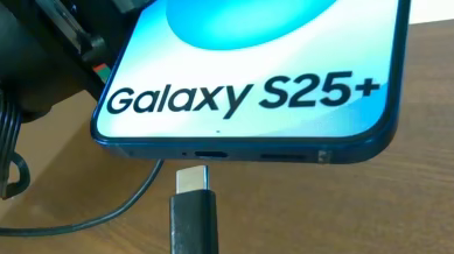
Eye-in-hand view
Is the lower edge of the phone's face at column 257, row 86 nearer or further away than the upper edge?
nearer
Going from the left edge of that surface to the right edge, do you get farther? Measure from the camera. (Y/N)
N
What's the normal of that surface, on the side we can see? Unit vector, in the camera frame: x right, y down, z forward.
[-0.34, -0.55, -0.77]
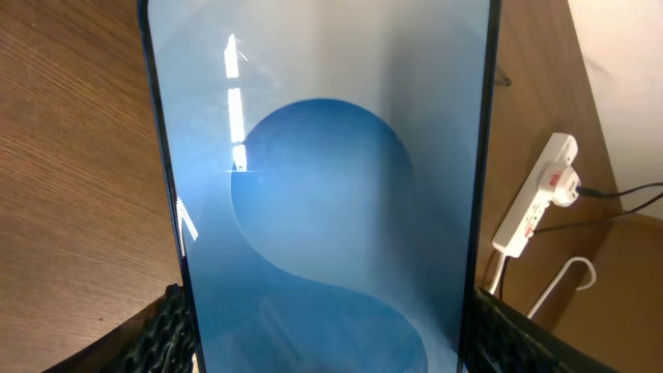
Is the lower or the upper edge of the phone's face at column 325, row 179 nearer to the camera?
the upper edge
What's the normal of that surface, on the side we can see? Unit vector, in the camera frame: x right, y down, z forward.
[-0.01, 0.26, -0.96]
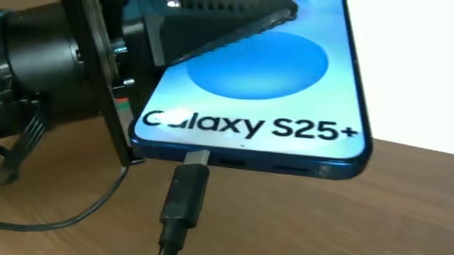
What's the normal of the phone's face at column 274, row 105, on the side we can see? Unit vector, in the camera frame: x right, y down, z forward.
[-0.02, -0.75, -0.67]
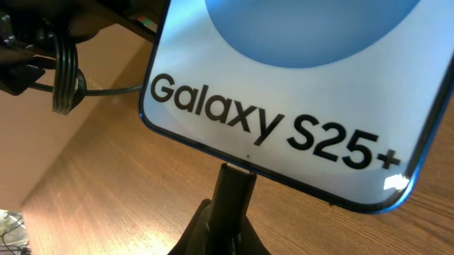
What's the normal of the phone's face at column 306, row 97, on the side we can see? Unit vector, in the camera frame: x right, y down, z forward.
[-0.33, -0.01, -0.94]
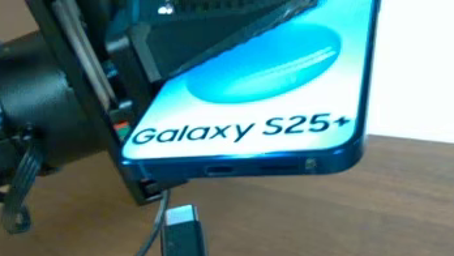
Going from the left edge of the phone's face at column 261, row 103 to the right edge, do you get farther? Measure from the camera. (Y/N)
N
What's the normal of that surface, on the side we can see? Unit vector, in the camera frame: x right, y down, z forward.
[-0.28, -0.78, -0.56]
